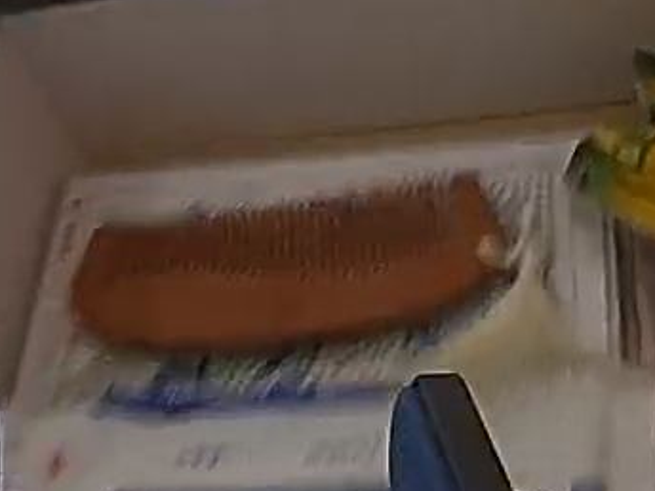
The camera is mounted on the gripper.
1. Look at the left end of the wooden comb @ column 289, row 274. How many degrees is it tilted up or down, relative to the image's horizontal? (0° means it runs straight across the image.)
down by 8°
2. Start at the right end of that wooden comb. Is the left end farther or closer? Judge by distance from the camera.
farther
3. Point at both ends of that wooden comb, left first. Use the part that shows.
column 70, row 302 and column 508, row 242
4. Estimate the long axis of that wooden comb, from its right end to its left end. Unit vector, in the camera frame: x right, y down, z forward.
[-0.98, 0.14, 0.15]
